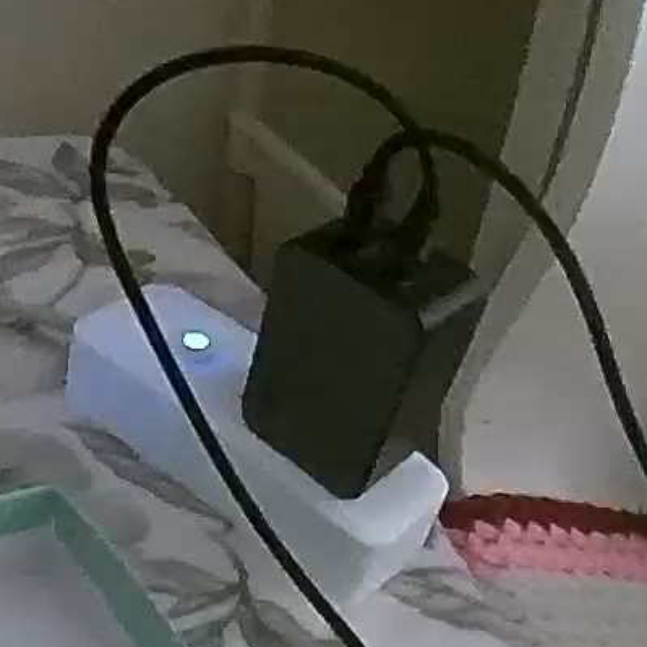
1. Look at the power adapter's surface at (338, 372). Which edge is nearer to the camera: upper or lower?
upper
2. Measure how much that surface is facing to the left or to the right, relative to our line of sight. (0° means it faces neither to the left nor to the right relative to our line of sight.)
34° left
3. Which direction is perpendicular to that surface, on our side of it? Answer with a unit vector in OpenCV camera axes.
(-0.52, 0.37, -0.77)
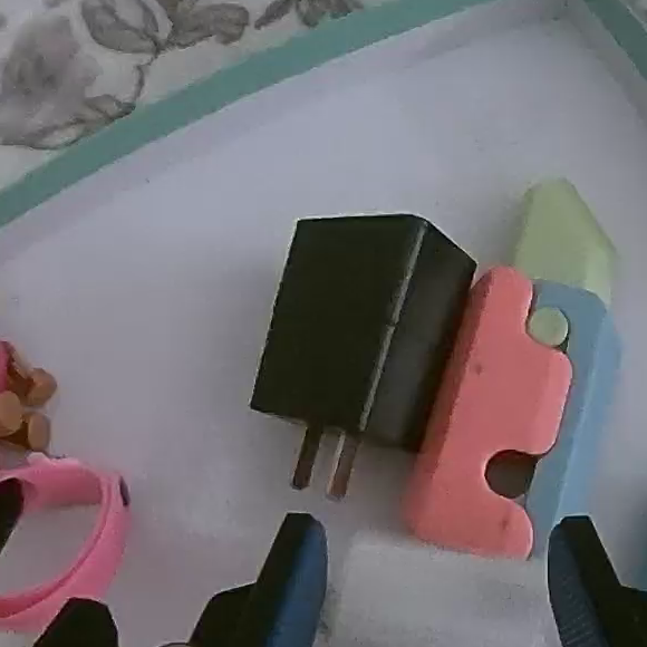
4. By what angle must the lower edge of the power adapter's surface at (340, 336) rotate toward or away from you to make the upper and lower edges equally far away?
turn it 14° away from me
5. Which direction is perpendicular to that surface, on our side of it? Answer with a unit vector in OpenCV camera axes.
(-0.39, -0.24, -0.89)
